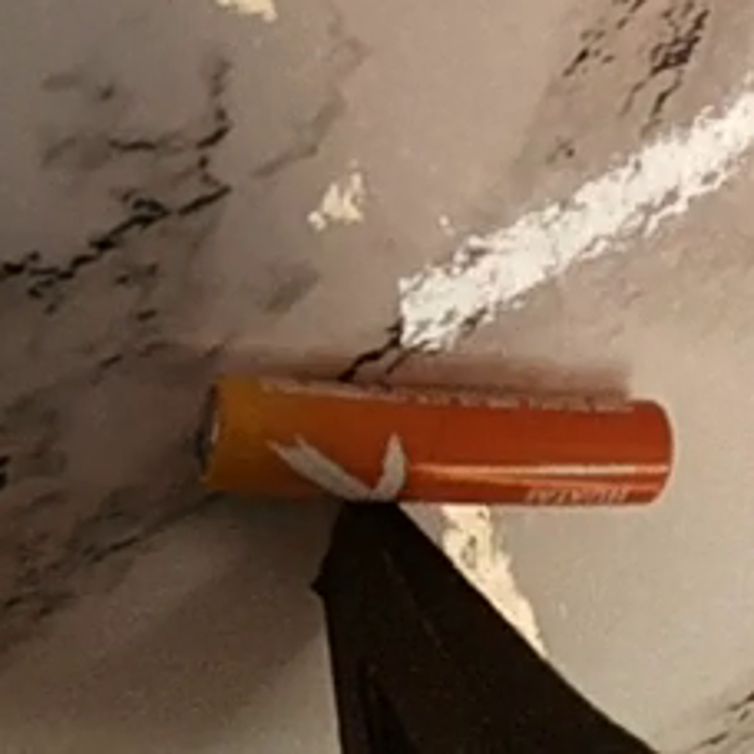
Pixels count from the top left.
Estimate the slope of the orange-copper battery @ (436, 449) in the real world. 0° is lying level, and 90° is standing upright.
1°.
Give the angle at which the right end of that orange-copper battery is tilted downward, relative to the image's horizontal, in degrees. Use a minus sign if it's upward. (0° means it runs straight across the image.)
3
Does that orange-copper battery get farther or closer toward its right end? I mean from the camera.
Farther.
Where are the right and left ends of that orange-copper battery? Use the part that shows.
(670, 455) and (204, 430)
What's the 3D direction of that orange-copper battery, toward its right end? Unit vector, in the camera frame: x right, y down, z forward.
[0.95, 0.09, 0.30]
